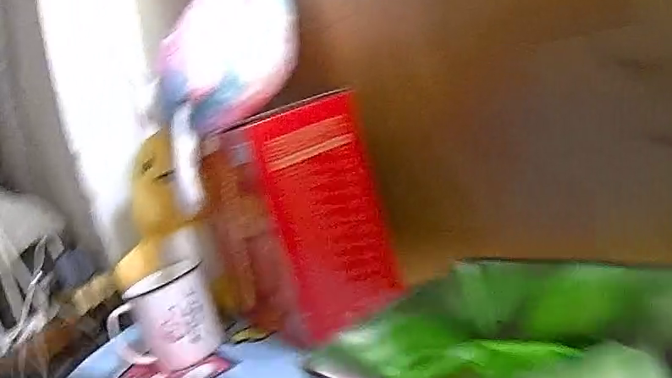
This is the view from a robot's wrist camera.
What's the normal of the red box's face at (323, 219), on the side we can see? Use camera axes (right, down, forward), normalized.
(0.45, -0.02, -0.89)

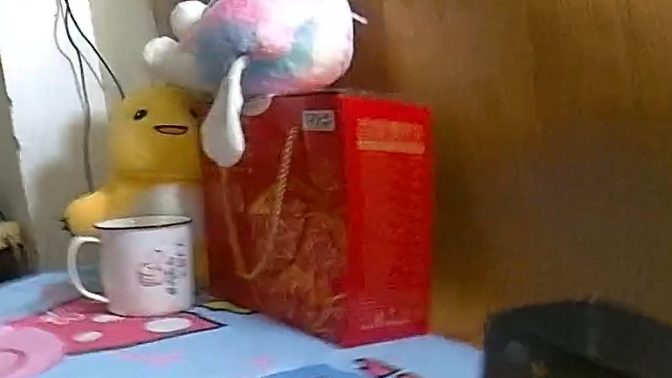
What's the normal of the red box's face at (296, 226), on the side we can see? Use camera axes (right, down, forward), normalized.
(-0.71, 0.04, -0.70)

